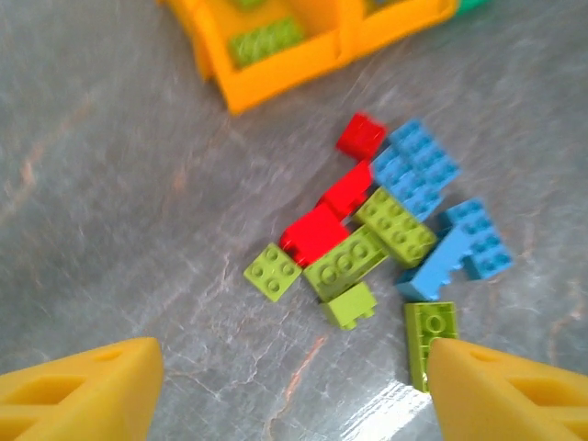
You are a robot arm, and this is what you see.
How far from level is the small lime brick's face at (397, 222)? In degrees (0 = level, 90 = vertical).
1°
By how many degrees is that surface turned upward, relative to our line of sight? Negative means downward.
15
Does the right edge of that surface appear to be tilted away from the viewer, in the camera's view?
yes
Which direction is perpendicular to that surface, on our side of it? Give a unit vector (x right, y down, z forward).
[0.16, -0.23, -0.96]
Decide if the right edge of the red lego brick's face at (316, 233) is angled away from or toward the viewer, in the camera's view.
away from the viewer
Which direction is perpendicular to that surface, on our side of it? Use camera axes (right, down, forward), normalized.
[0.15, -0.22, -0.96]
